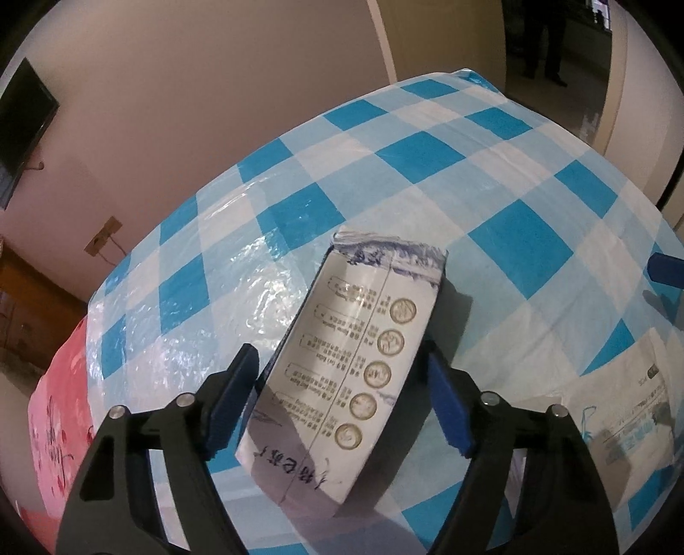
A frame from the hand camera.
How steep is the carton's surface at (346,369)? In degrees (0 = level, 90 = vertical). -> 6°
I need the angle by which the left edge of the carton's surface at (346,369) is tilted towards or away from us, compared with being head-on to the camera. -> 8° away
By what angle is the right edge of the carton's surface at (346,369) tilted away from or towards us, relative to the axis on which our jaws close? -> 10° towards
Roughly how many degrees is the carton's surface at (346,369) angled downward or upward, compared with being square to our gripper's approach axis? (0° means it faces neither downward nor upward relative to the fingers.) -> 41° up
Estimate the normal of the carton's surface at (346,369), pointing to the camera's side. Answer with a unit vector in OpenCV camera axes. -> (-0.15, -0.43, -0.89)
